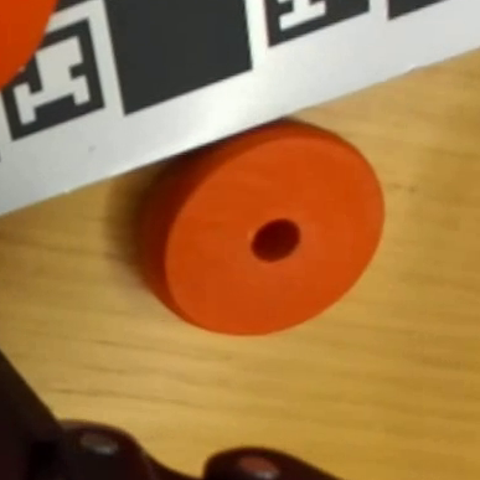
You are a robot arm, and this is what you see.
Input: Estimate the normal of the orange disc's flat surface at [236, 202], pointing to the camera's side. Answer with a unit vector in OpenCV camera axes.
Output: [0.47, 0.37, -0.80]
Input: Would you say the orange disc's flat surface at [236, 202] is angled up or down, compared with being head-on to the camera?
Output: Down
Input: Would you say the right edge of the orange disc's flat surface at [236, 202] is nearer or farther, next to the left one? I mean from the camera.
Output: Farther
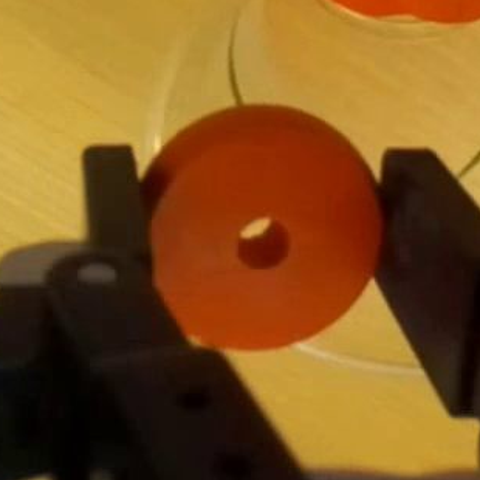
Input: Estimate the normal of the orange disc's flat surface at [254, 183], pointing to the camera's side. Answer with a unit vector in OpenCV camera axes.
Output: [0.21, 0.40, -0.89]
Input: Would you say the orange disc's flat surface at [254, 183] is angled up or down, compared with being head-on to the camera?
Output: Down
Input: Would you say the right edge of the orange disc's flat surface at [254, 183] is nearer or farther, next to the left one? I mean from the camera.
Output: Farther
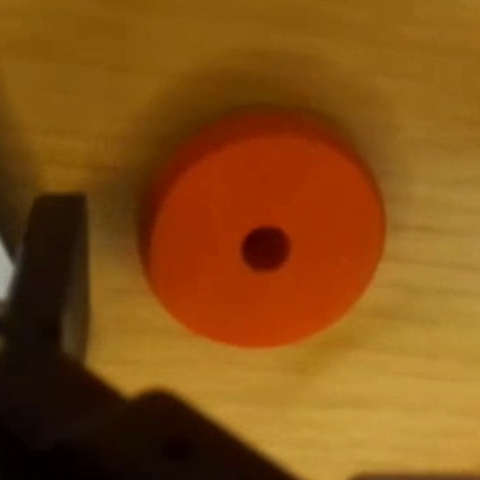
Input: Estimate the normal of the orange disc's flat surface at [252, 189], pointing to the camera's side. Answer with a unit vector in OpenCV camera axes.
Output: [0.18, 0.46, -0.87]
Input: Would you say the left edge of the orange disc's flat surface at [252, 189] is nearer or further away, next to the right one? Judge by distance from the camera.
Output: Nearer
